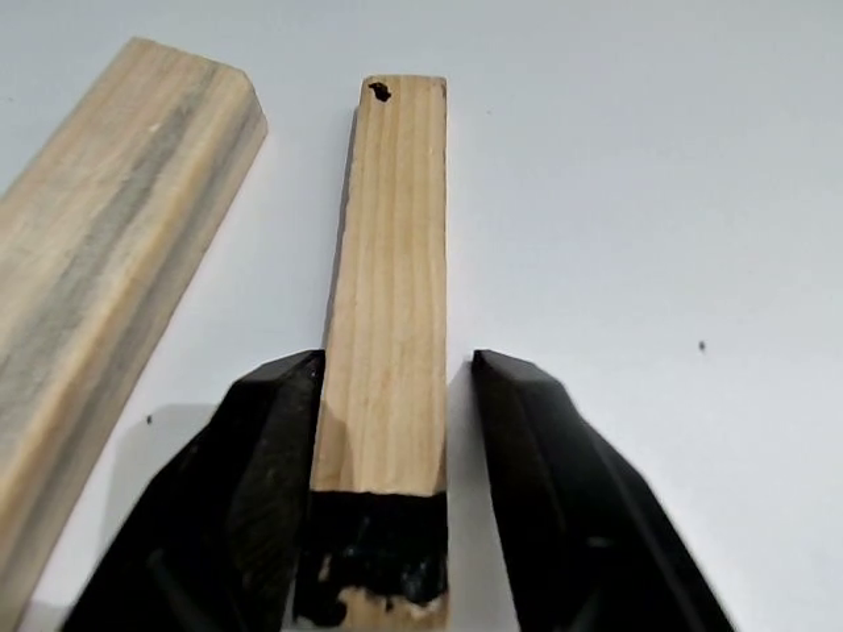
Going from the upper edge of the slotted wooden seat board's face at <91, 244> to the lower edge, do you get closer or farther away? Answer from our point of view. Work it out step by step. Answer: Normal (right, down, forward): x=0.08, y=-0.45, z=-0.89
Result: Closer.
